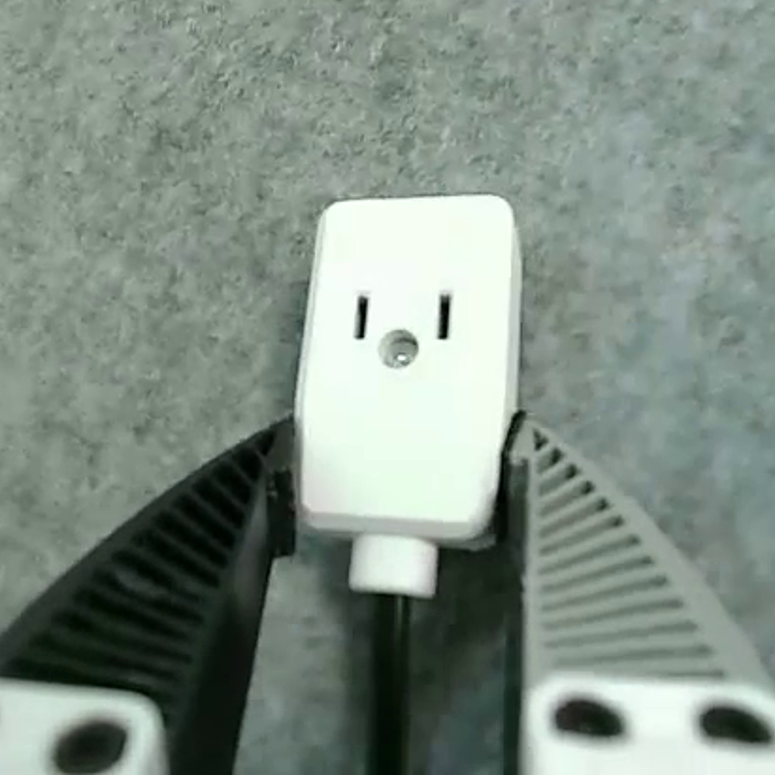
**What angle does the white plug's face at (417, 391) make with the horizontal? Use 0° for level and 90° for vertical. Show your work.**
Normal (right, down, forward): x=-0.25, y=-0.22, z=-0.94
Up: x=-0.31, y=-0.27, z=-0.91
Result: 5°

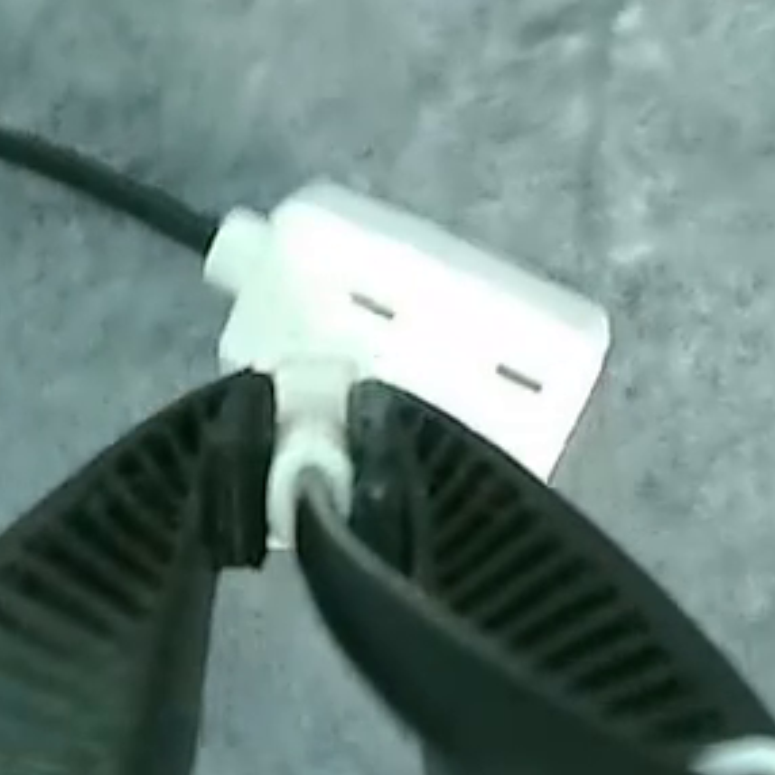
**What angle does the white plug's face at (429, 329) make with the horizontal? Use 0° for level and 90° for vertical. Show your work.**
Normal (right, down, forward): x=-0.22, y=0.20, z=-0.95
Up: x=-0.26, y=0.34, z=-0.90
Result: 9°

